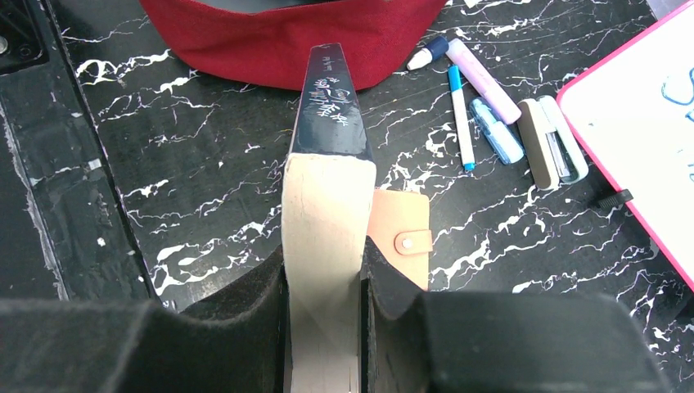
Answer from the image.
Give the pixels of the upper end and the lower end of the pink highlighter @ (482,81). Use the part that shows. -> (450,41) and (515,121)
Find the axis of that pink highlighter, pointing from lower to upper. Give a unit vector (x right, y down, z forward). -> (-0.59, -0.80, 0.11)
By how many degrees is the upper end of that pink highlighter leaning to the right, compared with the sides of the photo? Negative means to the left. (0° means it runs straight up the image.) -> -39
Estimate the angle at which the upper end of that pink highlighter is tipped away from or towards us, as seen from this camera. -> away by 8°
